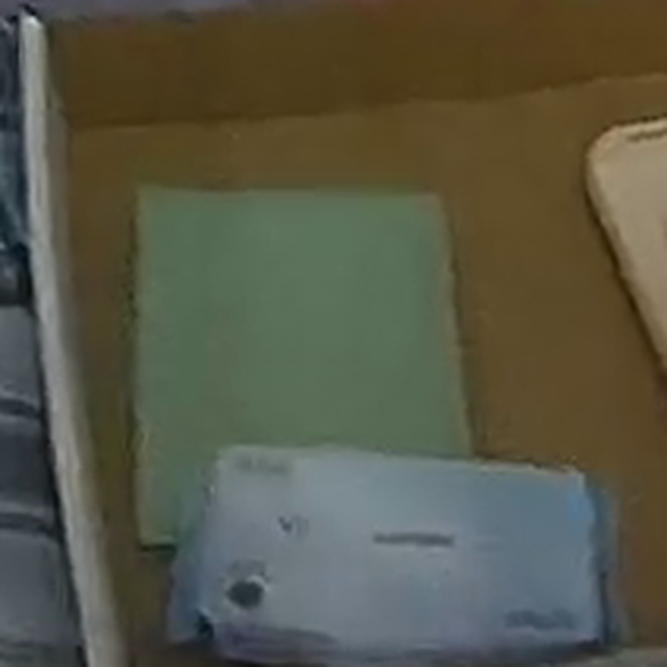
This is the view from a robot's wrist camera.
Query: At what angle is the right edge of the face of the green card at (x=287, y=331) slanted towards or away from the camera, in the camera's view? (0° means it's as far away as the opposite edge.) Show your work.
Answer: Normal (right, down, forward): x=0.08, y=-0.51, z=-0.86
Result: 4 degrees away
